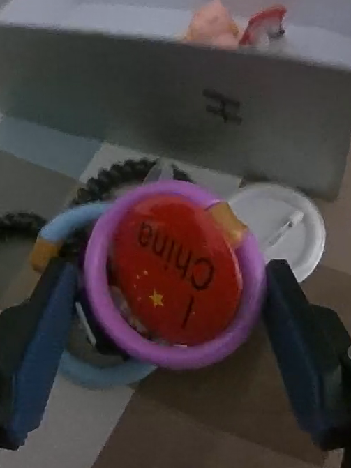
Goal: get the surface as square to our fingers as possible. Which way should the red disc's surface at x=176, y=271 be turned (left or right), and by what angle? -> Turn it 27 degrees right
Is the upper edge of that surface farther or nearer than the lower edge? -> Nearer
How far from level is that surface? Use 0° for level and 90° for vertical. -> 32 degrees
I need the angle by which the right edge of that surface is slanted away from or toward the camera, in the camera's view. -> 25 degrees toward the camera
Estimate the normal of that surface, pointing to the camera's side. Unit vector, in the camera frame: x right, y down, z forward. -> x=-0.42, y=0.08, z=-0.90
